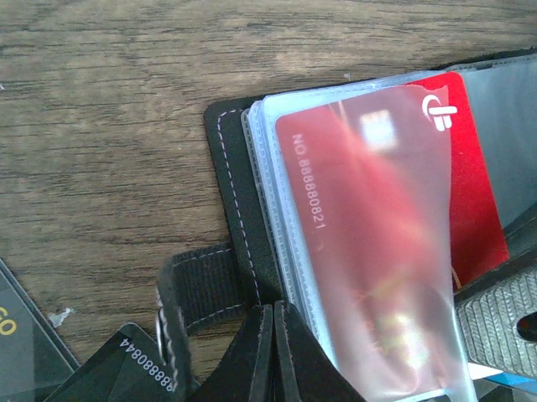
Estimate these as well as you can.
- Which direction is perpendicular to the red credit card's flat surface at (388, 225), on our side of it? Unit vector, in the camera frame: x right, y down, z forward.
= (0.13, -0.05, -0.99)
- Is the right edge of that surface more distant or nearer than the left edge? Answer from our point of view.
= More distant.
